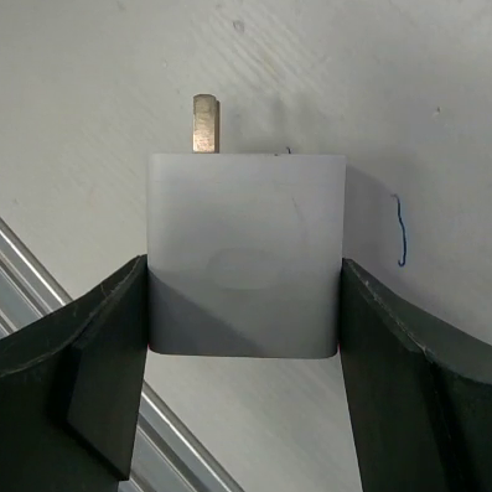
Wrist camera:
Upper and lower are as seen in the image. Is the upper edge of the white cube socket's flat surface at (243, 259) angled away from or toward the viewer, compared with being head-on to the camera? toward the viewer
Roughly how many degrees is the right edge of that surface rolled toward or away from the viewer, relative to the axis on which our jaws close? toward the viewer by 2 degrees
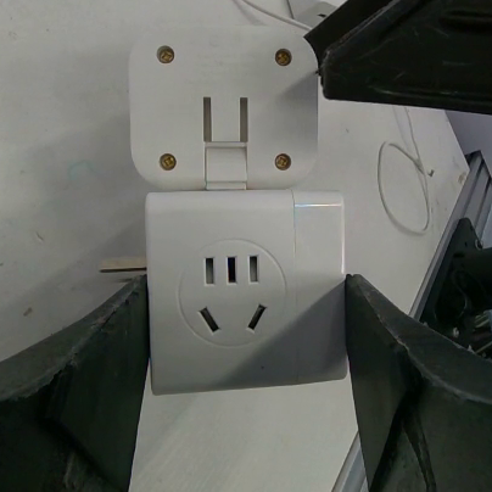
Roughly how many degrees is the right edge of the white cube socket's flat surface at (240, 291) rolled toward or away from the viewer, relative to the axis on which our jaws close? away from the viewer by 9 degrees
